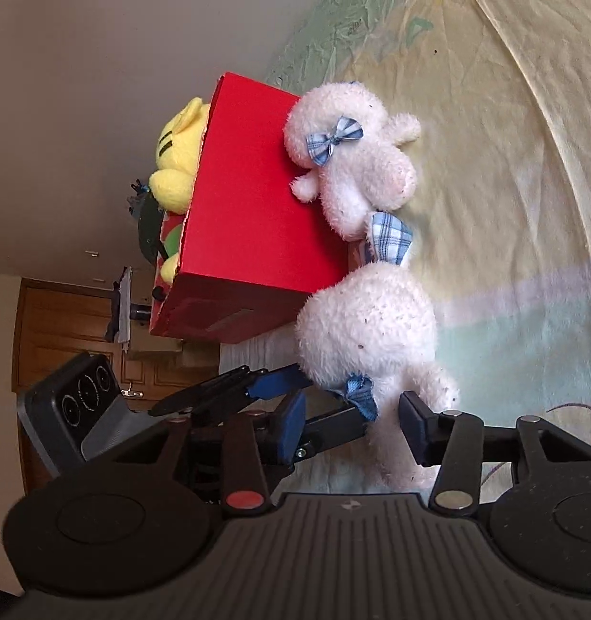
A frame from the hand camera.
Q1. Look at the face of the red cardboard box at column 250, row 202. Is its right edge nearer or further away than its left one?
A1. Further away

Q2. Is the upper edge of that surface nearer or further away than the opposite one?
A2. Further away

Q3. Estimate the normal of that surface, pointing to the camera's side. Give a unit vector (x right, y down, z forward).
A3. (0.46, -0.19, -0.87)

